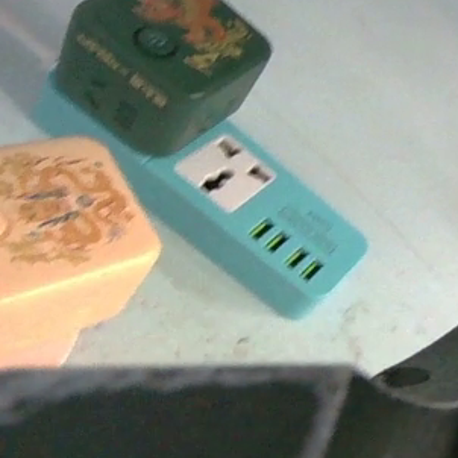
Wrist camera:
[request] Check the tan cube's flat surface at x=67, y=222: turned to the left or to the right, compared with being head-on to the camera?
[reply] right
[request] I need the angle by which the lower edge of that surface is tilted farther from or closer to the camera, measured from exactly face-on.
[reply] 27 deg closer
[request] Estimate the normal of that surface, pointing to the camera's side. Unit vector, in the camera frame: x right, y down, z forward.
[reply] (0.31, -0.44, -0.84)
